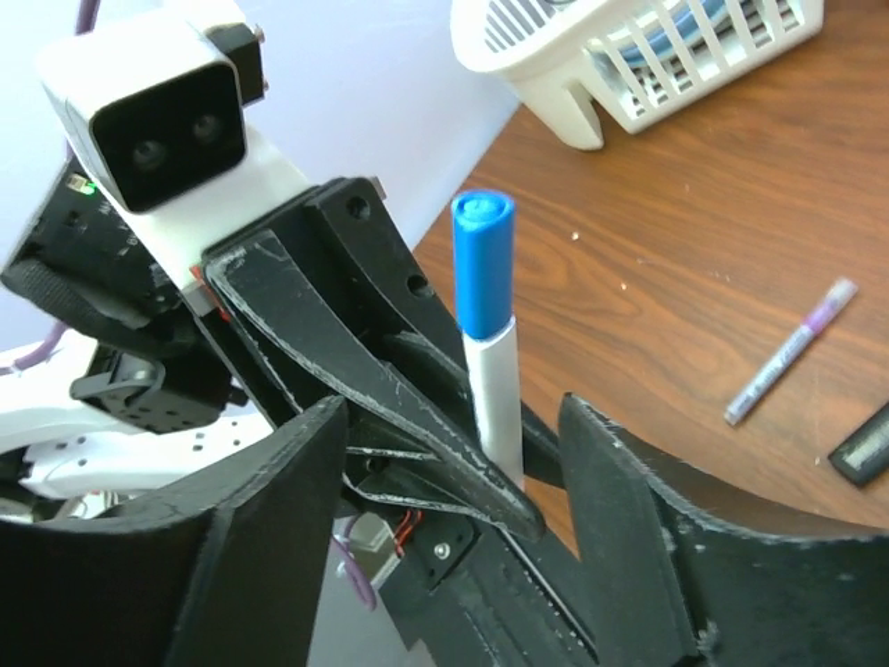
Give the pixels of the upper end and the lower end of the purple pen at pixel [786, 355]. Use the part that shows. [853, 283] and [726, 421]
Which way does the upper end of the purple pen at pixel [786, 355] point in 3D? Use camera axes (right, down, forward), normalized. x=0.63, y=-0.77, z=-0.12
